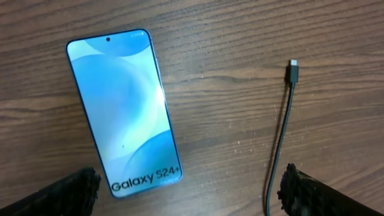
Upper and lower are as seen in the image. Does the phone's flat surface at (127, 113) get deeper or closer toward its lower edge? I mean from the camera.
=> deeper
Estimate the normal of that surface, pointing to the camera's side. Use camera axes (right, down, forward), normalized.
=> (0.22, 0.14, -0.97)
